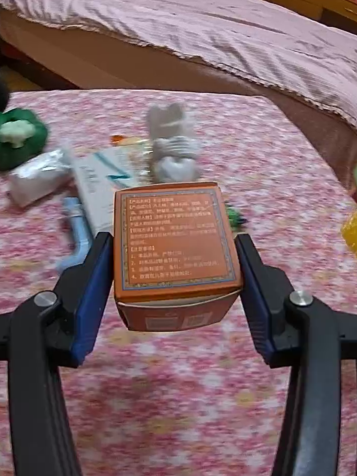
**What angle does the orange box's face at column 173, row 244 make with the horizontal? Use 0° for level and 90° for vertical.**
12°

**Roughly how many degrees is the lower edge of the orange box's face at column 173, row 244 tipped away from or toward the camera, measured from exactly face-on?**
toward by 28°

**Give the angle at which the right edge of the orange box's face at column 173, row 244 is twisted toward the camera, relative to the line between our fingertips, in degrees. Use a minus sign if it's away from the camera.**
1

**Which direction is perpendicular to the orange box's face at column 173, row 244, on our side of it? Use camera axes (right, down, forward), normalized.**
x=0.00, y=-0.49, z=-0.87

